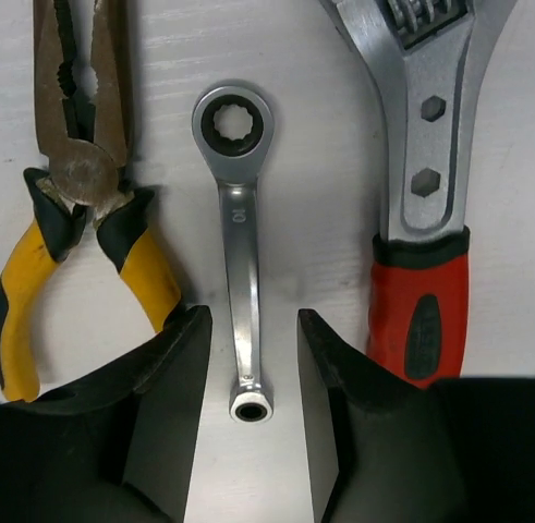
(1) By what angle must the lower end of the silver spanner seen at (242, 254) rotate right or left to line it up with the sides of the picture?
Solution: turn it 4 degrees left
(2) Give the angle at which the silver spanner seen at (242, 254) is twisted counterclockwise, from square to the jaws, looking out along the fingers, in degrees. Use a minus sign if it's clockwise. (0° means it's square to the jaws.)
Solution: 1
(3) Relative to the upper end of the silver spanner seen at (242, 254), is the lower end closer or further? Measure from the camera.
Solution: further
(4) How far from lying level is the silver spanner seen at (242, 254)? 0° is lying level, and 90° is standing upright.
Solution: 1 degree
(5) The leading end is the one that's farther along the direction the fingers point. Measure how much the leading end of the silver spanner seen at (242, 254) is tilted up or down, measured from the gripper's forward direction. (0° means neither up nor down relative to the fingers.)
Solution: 75 degrees up
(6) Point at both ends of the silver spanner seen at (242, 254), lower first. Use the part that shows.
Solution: (253, 421) and (230, 83)
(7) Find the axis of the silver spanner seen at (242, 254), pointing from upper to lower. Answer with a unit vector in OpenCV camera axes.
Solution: [0.02, 0.82, 0.57]
